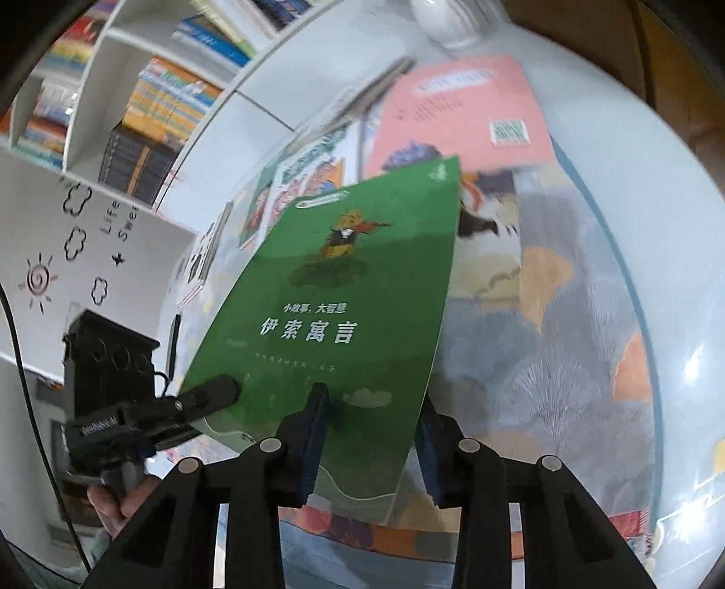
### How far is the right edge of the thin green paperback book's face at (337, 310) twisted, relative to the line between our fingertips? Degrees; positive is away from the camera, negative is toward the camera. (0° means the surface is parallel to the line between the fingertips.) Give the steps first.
Normal (right, down, forward): x=-0.38, y=-0.58, z=-0.72
Line between the fingertips: x=1.00, y=0.00, z=-0.01
Result: -22

